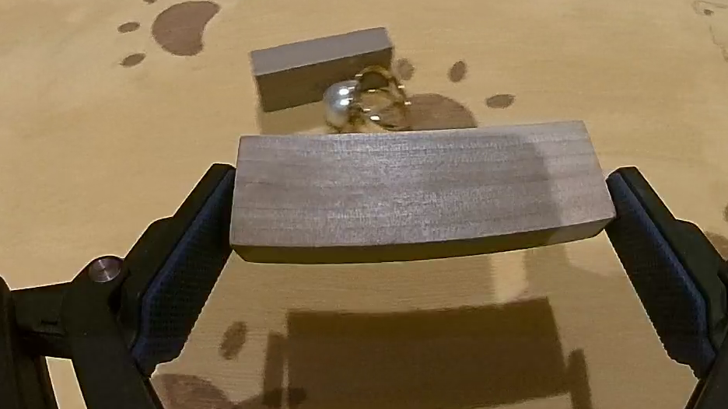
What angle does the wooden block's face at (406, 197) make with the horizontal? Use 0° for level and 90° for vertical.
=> 5°.
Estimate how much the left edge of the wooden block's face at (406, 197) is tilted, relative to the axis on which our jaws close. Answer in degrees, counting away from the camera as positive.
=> -2
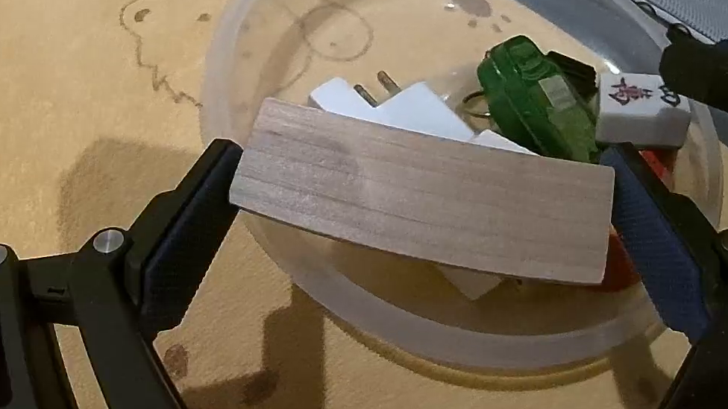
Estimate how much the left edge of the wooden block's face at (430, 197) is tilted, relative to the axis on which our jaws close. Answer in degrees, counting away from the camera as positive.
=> -1
